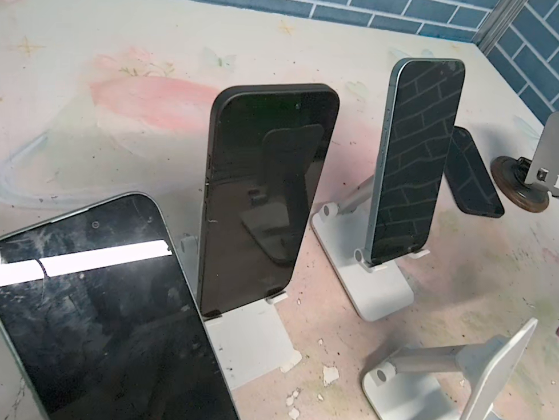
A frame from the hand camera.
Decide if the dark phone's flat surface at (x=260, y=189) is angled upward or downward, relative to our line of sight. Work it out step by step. Normal (right, down, forward): (0.50, 0.60, -0.63)
Result: downward
